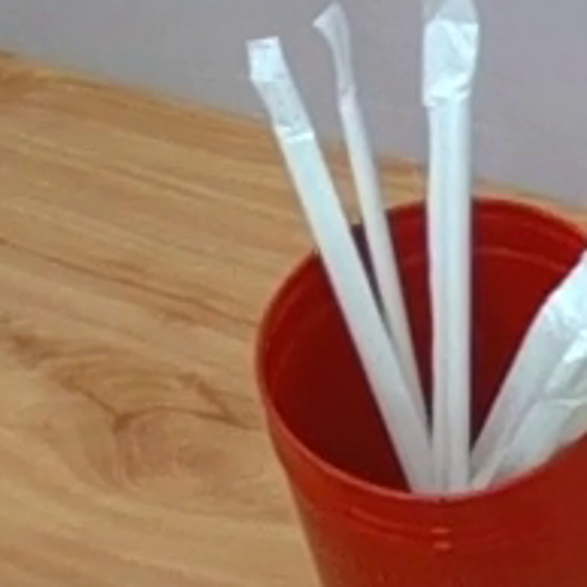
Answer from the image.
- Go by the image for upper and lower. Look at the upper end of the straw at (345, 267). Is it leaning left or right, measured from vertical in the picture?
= Left
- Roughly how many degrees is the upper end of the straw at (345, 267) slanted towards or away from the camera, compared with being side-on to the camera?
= Towards by 14 degrees
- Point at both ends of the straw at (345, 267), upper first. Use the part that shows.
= (257, 39) and (428, 482)
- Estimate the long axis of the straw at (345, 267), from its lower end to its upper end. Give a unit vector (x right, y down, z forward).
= (-0.36, -0.90, -0.24)
